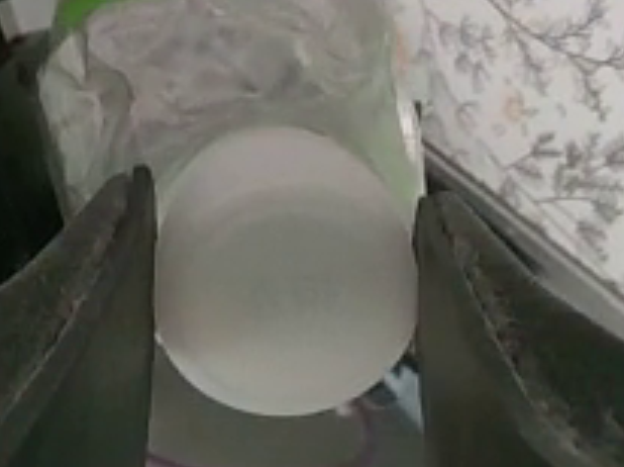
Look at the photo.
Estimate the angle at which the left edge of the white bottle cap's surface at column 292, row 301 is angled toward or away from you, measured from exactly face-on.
toward by 7°

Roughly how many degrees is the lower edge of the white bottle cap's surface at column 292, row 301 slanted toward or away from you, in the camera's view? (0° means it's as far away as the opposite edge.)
away by 24°

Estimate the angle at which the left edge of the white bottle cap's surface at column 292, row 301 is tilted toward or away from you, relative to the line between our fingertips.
toward by 7°

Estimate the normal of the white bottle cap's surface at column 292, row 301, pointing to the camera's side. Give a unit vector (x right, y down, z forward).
x=0.12, y=0.36, z=-0.93

